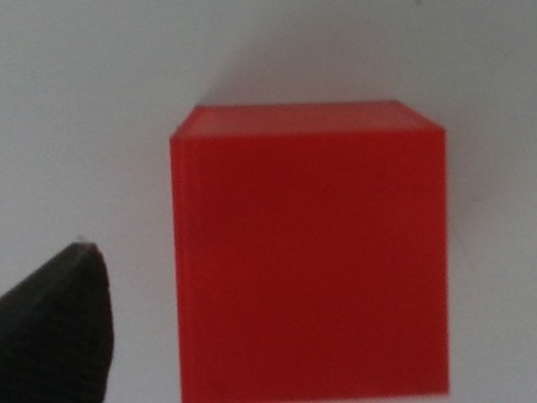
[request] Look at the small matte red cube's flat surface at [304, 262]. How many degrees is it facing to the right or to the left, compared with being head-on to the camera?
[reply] 3 deg to the right
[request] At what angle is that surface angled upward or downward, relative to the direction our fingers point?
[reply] 13 deg upward
